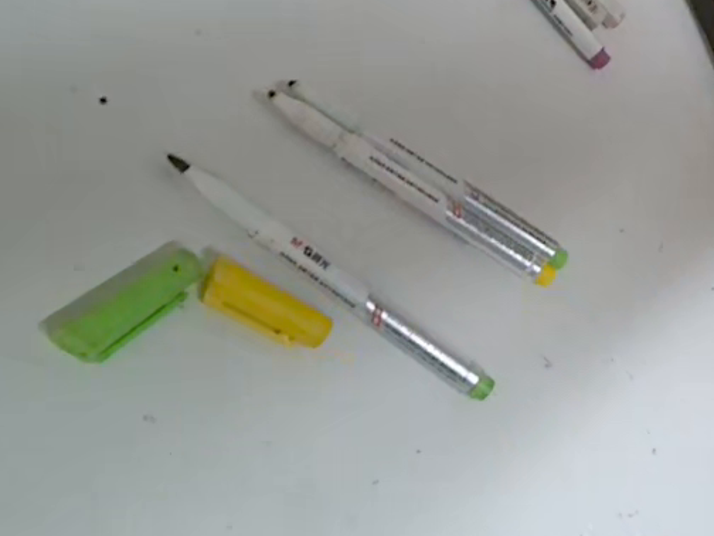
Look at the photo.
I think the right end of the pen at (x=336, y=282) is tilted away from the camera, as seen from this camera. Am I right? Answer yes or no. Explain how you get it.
Ends: right (x=487, y=397); left (x=168, y=155)
Axis, left to right (right, down, forward): (0.76, 0.63, 0.18)
Result: yes
